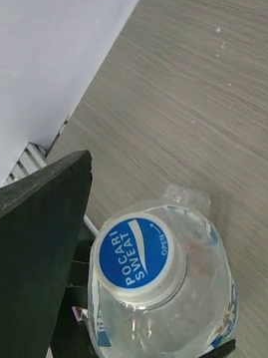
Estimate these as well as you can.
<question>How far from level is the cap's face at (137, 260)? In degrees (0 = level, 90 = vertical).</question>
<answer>33 degrees.</answer>
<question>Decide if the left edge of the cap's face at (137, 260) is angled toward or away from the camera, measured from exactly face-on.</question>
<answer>Away.</answer>
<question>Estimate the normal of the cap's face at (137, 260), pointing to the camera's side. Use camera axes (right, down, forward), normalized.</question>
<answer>[-0.20, -0.32, -0.92]</answer>
